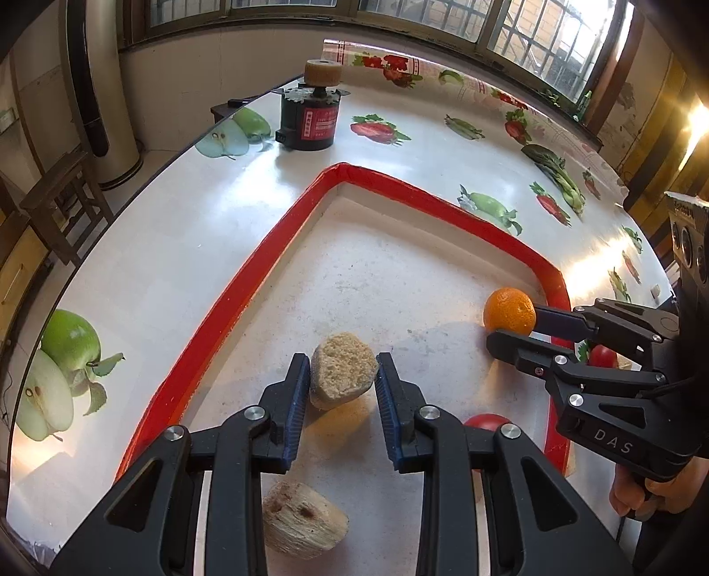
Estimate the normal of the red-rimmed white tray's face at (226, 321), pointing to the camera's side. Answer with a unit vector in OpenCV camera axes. x=0.93, y=0.25, z=-0.27
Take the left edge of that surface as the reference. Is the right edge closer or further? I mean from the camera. Further.
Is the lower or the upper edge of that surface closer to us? The upper edge.
